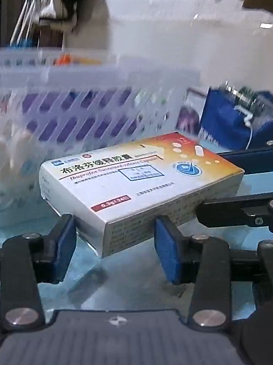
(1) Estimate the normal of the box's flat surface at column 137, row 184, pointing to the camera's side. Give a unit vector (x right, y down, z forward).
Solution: [0.17, -0.80, -0.58]
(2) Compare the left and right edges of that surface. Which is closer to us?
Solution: Left.
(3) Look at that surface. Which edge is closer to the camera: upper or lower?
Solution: Lower.
